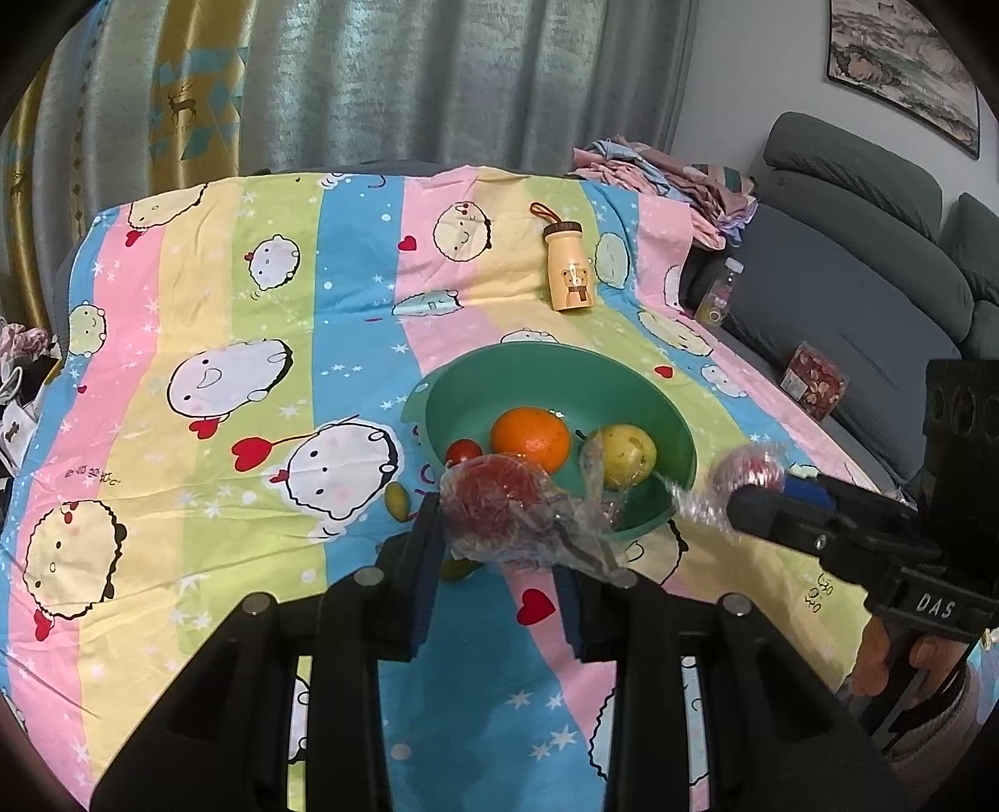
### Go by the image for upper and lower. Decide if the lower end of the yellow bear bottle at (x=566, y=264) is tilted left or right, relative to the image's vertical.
Right.

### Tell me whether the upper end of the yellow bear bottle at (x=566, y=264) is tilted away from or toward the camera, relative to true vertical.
Away.

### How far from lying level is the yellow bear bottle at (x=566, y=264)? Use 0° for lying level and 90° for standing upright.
52 degrees.

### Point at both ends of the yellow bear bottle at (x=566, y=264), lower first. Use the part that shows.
(x=573, y=310) and (x=559, y=219)

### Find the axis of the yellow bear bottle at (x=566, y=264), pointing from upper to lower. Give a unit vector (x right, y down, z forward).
(0.12, 0.99, 0.07)

